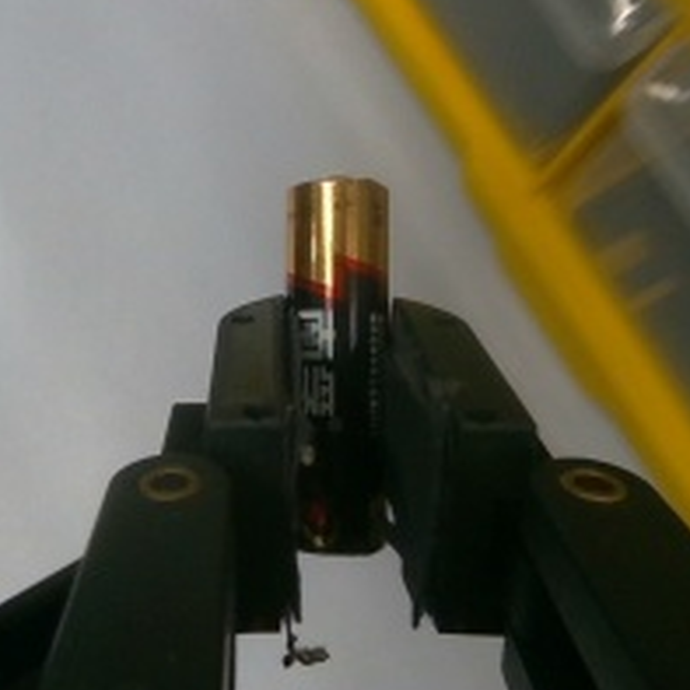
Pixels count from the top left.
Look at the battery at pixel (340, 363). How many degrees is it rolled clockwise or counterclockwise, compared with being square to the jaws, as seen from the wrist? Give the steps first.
Ends: upper (338, 179); lower (341, 552)
Axis, lower to upper (right, down, forward): x=-0.01, y=-1.00, z=-0.06
Fingers: x=-0.11, y=-0.33, z=0.94
Result: CCW by 1 degree
